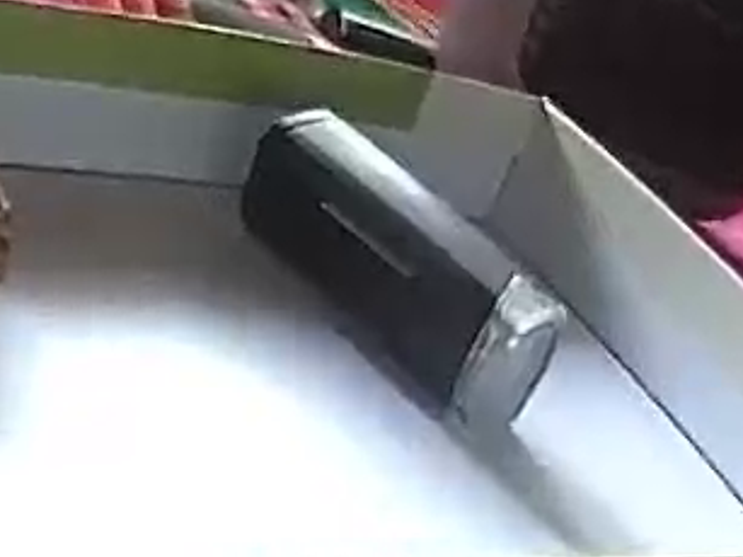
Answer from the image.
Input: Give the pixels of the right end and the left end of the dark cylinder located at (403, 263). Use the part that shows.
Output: (540, 396) and (260, 136)
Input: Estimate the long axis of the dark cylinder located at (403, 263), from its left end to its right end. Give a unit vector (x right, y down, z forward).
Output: x=0.65, y=0.60, z=-0.46
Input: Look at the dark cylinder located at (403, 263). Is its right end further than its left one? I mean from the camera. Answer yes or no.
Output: no
